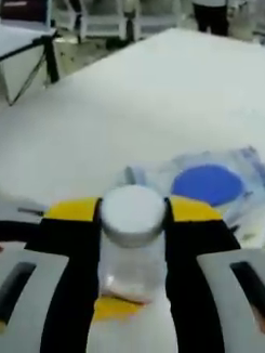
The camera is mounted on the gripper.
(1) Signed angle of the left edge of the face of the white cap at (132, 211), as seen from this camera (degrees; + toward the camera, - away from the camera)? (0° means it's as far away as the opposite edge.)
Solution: 3
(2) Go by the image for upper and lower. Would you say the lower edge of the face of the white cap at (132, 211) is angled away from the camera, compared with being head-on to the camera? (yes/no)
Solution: No
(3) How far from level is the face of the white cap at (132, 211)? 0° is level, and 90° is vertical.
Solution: 4 deg
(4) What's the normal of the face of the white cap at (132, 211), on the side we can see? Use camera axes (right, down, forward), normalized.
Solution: [0.05, -0.62, -0.79]
